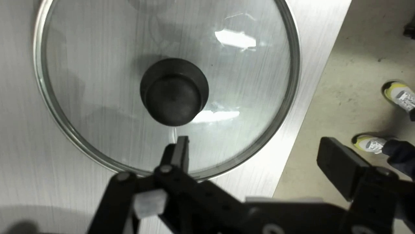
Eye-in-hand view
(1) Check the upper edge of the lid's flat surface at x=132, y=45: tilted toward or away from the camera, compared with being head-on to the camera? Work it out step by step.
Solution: Normal (right, down, forward): (0.07, 0.43, -0.90)
Result: Toward.
